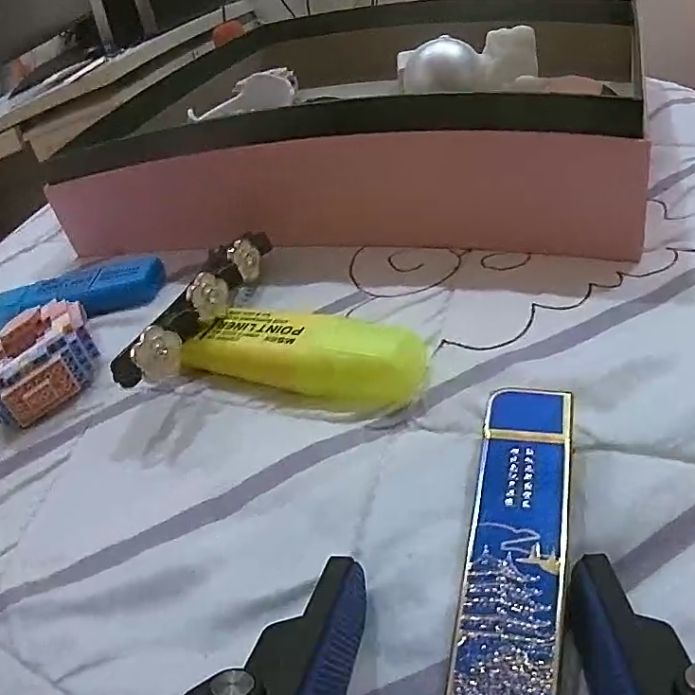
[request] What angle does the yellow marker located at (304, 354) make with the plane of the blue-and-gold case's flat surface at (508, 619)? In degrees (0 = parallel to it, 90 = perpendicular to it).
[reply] 0 degrees
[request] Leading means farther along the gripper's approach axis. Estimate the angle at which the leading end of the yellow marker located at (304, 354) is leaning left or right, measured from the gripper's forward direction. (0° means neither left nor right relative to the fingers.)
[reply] Left by 70 degrees
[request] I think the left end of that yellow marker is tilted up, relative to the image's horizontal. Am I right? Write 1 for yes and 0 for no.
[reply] 1
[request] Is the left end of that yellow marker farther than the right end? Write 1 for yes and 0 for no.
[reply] 1
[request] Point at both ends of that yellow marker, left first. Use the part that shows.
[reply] (184, 333) and (424, 376)
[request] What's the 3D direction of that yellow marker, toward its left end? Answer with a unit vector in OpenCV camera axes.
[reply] x=-0.86, y=-0.15, z=0.50
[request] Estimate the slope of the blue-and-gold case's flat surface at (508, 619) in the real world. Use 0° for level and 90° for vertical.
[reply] 2 degrees
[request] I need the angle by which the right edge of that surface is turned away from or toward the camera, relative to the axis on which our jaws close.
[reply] Toward by 6 degrees
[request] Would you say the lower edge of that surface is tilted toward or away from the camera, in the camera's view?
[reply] Toward
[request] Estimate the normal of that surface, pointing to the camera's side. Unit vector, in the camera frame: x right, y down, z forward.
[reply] x=-0.24, y=-0.72, z=-0.65
